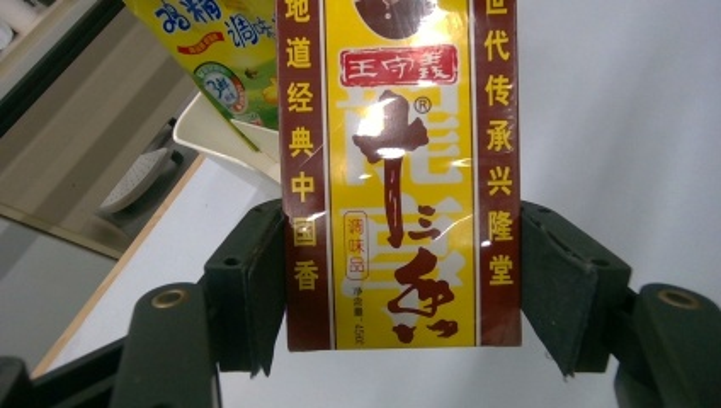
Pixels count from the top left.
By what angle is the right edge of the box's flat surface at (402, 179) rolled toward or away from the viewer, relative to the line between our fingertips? 2° toward the viewer
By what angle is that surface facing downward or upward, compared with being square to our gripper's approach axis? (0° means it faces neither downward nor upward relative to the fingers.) 15° upward
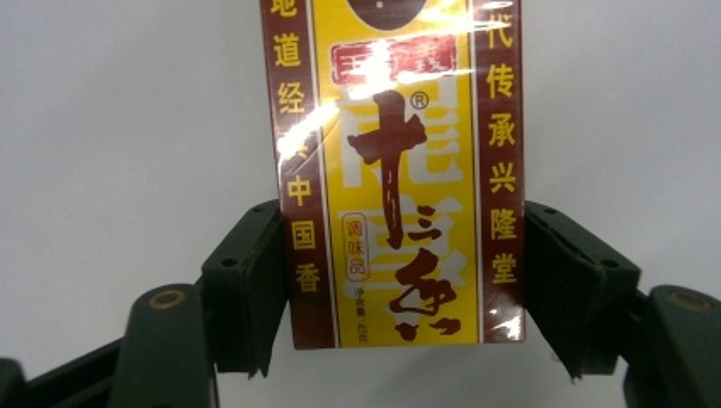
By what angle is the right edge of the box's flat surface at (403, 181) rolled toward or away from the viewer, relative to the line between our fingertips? 3° toward the viewer
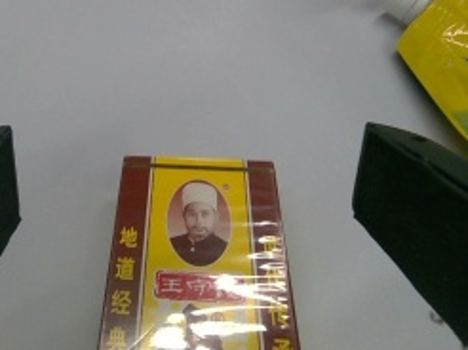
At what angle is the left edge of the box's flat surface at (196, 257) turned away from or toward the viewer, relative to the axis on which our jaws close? 1° away from the viewer
